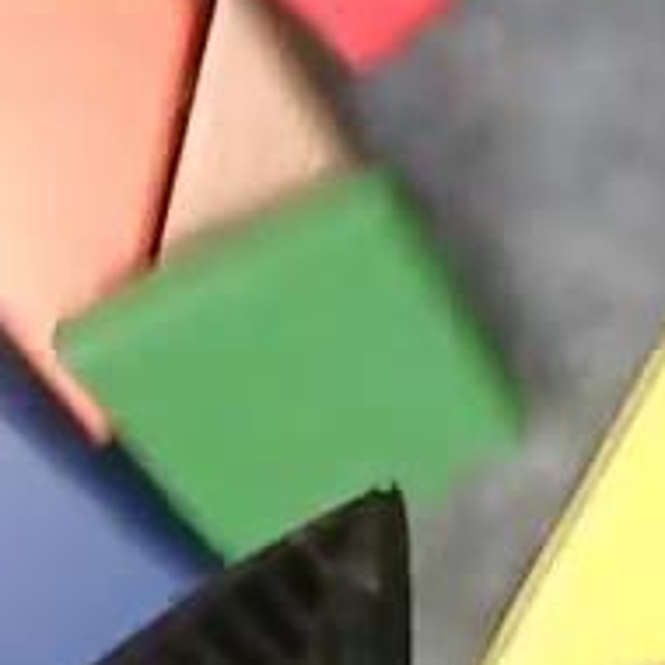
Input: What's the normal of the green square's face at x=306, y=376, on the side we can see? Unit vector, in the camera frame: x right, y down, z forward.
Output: (0.00, 0.50, -0.87)
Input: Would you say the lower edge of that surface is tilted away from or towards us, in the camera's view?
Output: Away.
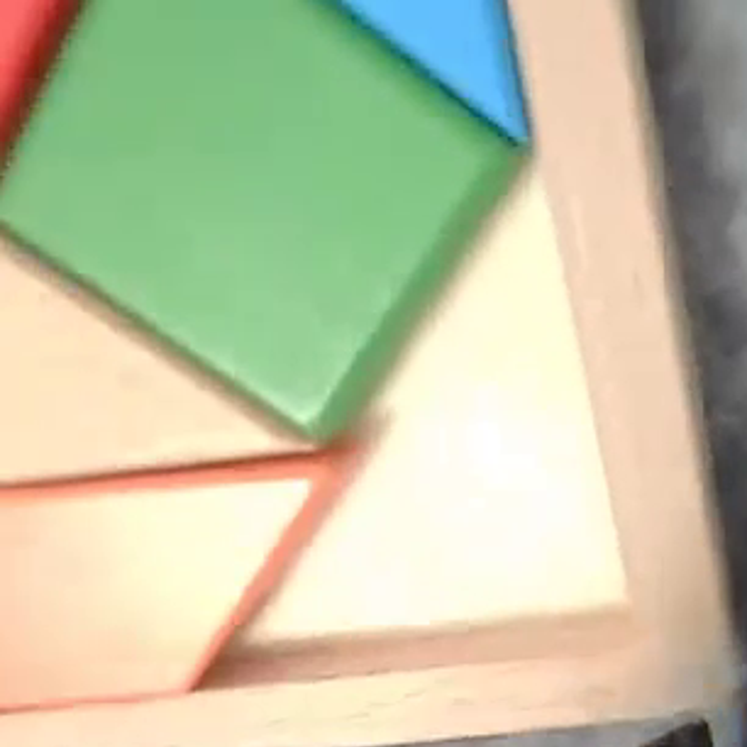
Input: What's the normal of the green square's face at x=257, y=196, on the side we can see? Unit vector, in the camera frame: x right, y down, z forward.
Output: (-0.34, 0.22, -0.91)
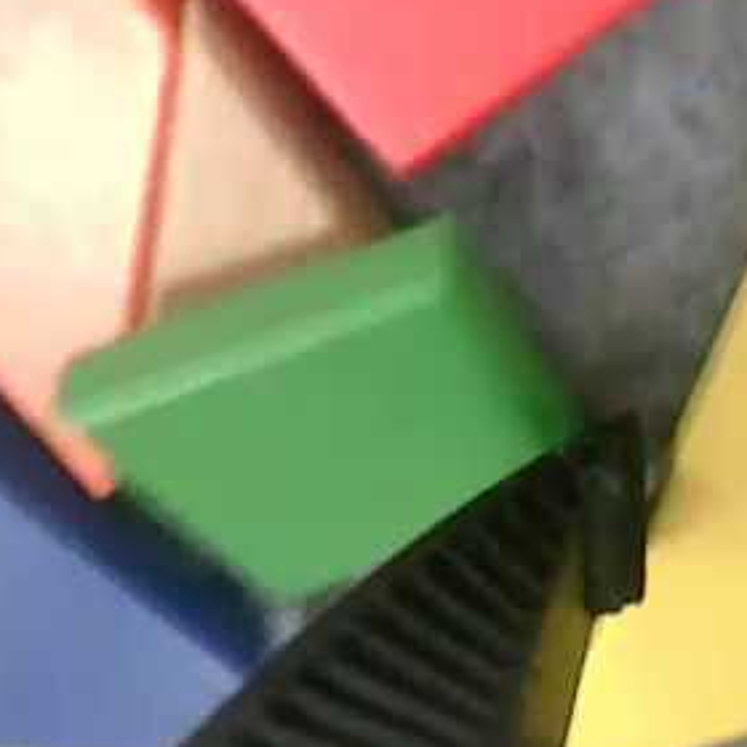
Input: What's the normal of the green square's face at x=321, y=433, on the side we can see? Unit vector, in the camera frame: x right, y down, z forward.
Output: (-0.05, 0.72, -0.69)
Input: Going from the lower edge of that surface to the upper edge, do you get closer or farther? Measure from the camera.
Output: Closer.
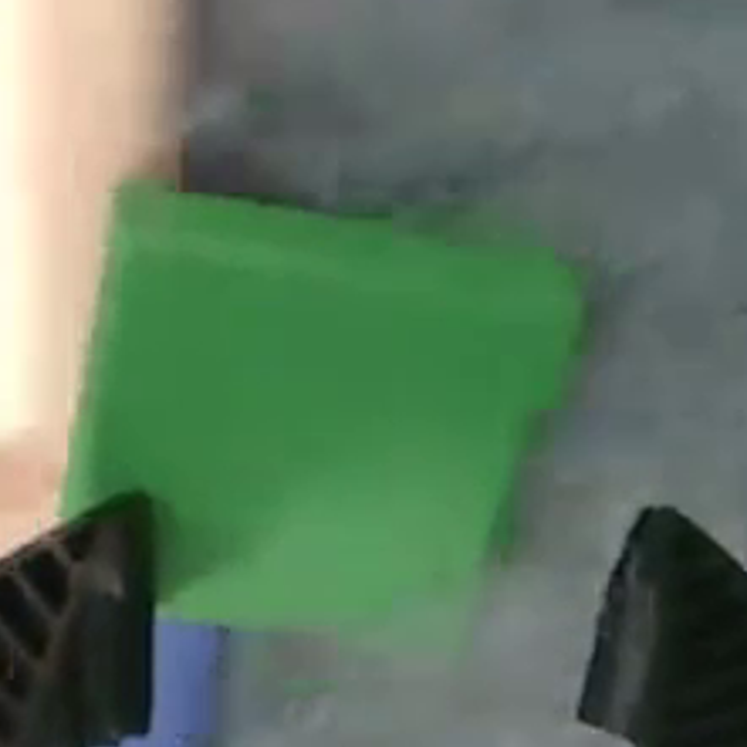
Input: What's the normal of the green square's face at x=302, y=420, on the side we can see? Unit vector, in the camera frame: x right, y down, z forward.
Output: (0.04, 0.53, -0.85)
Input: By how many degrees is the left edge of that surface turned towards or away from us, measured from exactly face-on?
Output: 0 degrees.
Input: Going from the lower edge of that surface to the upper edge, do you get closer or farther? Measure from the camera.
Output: Closer.
